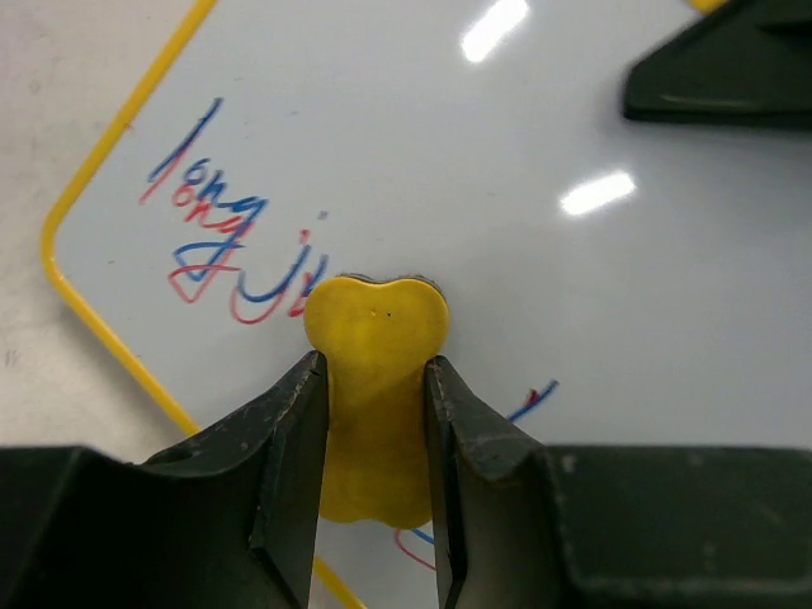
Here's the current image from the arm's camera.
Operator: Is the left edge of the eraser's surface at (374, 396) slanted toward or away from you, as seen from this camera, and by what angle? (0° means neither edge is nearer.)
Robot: Away by 7°
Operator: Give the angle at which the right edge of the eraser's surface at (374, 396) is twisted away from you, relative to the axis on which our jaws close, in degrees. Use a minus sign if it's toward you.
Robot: -4
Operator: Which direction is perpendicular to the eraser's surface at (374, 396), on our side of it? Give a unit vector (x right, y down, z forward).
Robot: (-0.05, 0.06, -1.00)
